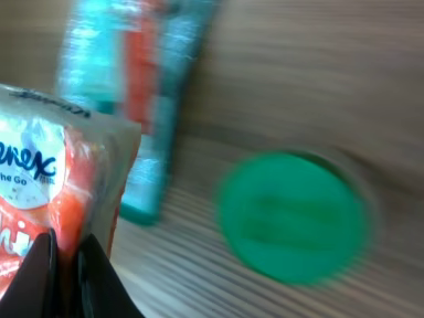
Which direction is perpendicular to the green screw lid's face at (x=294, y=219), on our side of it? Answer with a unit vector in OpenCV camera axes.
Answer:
[-0.37, 0.09, -0.92]
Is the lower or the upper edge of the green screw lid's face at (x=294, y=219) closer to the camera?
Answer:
the upper edge
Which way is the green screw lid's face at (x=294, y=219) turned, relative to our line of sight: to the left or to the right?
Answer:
to the left
